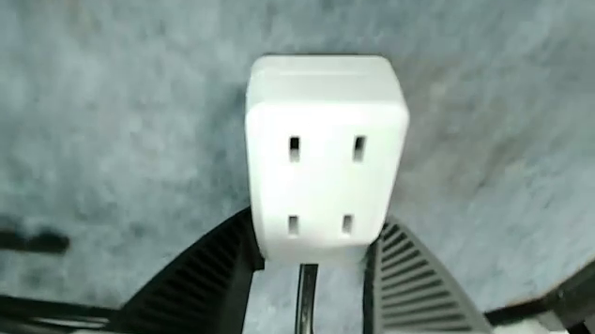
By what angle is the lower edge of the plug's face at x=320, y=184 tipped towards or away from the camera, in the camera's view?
50° away
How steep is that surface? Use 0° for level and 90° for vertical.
8°
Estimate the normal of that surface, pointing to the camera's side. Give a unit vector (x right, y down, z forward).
(0.03, 0.74, -0.67)
